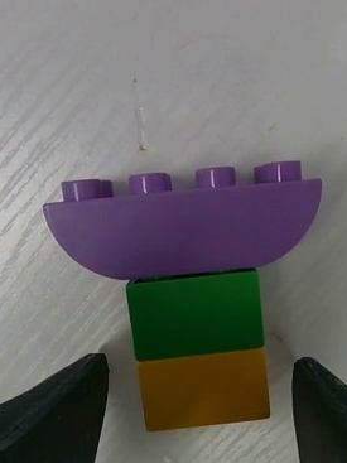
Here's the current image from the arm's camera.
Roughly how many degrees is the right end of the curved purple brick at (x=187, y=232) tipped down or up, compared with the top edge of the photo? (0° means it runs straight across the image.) up by 6 degrees
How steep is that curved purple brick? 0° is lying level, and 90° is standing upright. 0 degrees
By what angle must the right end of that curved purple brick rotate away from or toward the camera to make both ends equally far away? 0 degrees
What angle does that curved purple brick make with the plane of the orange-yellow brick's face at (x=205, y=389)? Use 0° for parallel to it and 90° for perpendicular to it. 2 degrees
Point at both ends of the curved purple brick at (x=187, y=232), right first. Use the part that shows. (x=323, y=219) and (x=49, y=246)
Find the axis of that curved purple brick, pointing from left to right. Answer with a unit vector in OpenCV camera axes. (0.99, -0.10, -0.03)
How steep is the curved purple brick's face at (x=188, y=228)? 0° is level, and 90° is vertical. 7 degrees
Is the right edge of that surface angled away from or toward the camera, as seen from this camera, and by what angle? away by 1 degree
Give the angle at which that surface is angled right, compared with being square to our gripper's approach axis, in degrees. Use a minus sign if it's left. 5
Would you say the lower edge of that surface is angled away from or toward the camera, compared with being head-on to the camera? away
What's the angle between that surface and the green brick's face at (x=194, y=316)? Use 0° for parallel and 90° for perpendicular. 5 degrees
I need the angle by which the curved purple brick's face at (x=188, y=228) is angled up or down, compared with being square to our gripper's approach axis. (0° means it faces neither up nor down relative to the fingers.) up by 30 degrees
